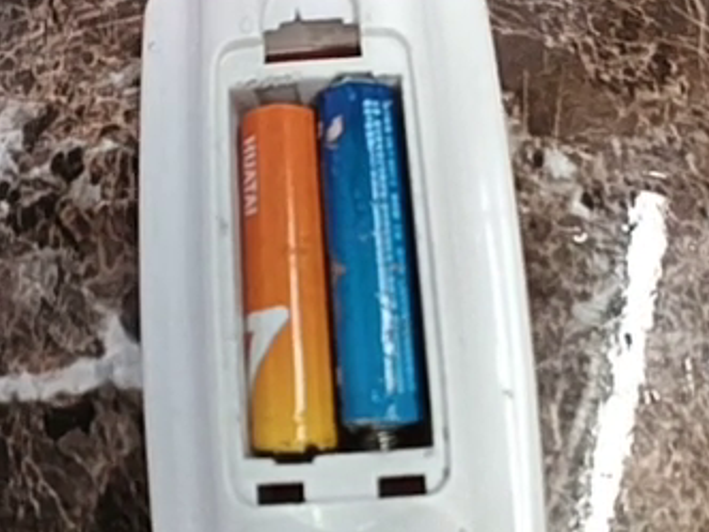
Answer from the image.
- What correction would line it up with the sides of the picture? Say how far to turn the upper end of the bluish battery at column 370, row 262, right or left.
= turn it 4 degrees right
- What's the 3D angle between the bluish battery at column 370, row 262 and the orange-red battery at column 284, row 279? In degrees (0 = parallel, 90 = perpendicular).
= 1 degree
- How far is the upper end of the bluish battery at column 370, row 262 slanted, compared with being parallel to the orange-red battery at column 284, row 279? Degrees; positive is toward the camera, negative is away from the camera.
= 1
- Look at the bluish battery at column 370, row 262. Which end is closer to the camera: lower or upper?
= the lower end
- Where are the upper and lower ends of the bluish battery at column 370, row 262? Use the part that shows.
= column 355, row 79 and column 384, row 446
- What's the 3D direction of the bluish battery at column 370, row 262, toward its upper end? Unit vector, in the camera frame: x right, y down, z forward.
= x=-0.07, y=-0.97, z=0.23
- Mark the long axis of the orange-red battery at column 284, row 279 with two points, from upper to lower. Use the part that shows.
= column 275, row 105 and column 296, row 454
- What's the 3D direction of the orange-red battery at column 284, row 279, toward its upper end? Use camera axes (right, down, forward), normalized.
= x=-0.08, y=-0.97, z=0.25
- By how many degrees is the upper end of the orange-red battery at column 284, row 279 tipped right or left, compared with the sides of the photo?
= 3 degrees left
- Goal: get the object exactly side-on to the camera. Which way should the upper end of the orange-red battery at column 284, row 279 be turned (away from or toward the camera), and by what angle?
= turn it 15 degrees toward the camera
